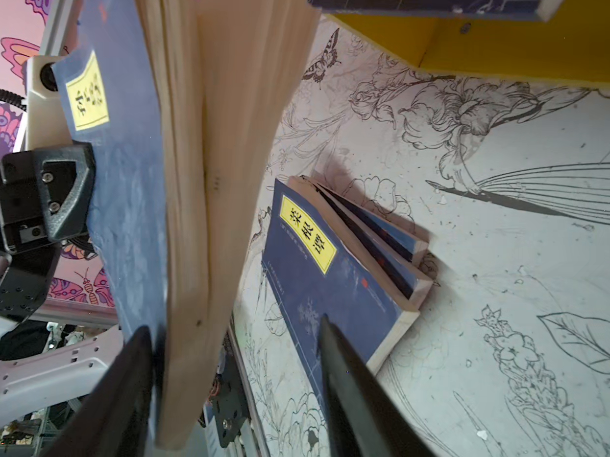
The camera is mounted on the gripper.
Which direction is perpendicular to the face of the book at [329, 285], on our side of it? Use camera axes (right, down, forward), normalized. (-0.81, 0.01, -0.58)
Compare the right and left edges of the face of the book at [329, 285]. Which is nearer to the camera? The right edge.
